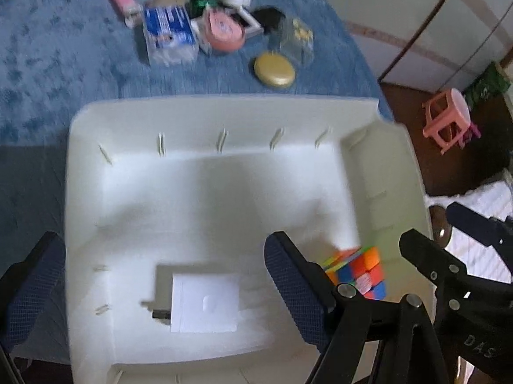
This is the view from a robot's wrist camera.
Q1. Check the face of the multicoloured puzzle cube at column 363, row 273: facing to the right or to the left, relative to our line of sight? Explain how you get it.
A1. Normal (right, down, forward): (0.31, -0.27, -0.91)
Result: To the right.

